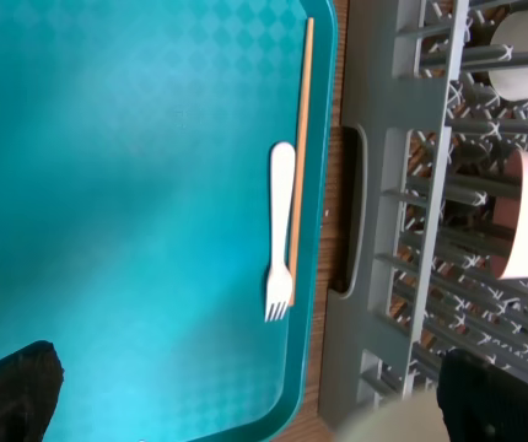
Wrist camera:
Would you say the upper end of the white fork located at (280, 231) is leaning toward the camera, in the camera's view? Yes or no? Yes
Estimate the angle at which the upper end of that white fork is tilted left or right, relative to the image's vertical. Right by 2 deg
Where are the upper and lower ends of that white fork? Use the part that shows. (282, 142) and (277, 321)
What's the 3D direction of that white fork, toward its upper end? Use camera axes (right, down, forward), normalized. x=0.01, y=-0.96, z=-0.29
